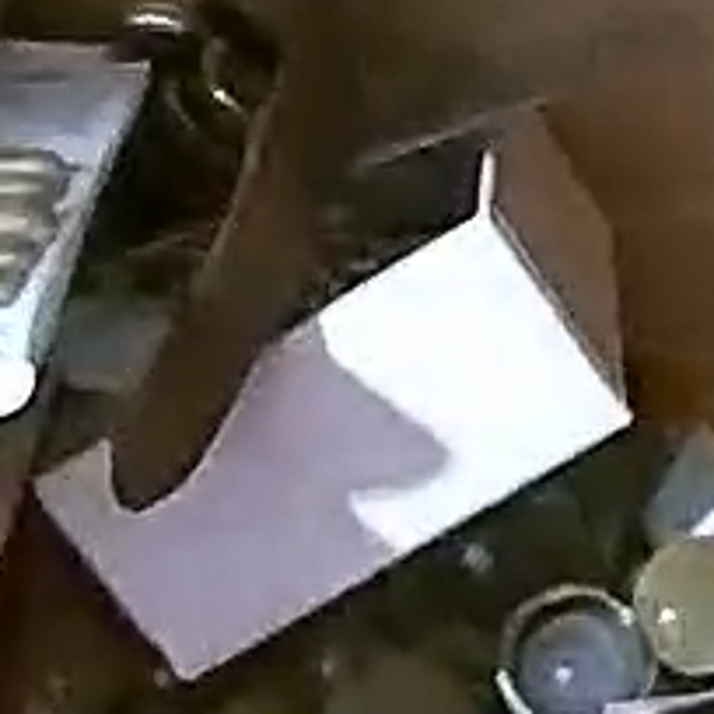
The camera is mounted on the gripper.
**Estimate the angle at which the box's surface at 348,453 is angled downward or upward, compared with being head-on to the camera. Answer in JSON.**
{"direction": "down", "degrees": 28}

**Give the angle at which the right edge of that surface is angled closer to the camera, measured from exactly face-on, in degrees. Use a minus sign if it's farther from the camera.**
3

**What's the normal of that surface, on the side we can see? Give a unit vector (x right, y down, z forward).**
x=-0.05, y=0.42, z=-0.91

